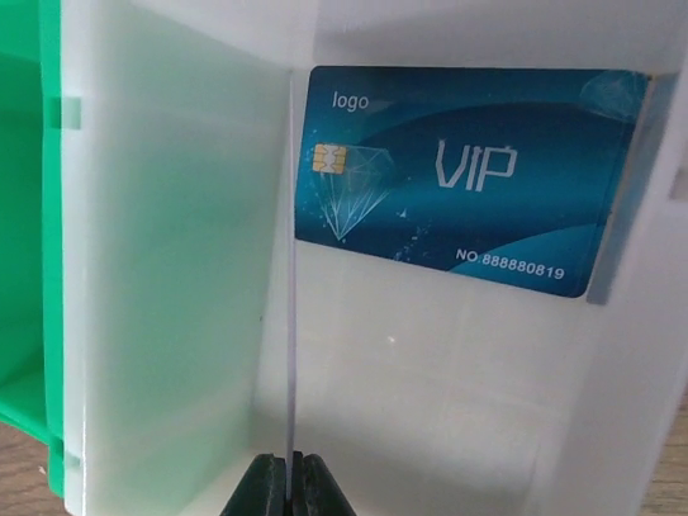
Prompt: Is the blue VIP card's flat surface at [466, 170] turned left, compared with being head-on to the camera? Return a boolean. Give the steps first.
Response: Normal (right, down, forward): (-0.41, 0.12, -0.90)
Result: true

